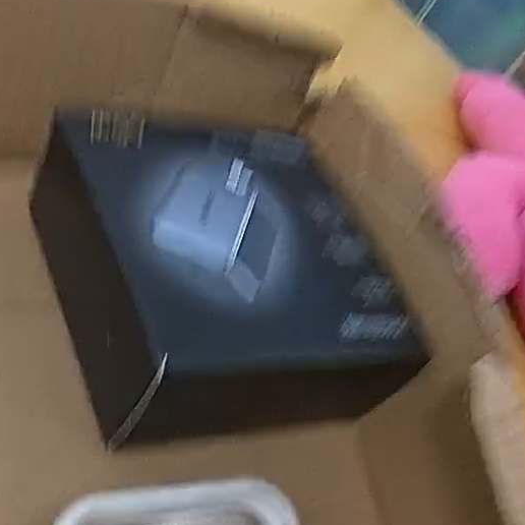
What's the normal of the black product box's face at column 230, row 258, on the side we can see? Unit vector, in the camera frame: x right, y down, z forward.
(0.48, -0.62, -0.62)
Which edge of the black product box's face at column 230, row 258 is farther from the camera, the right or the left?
right
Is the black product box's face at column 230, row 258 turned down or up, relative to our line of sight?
up
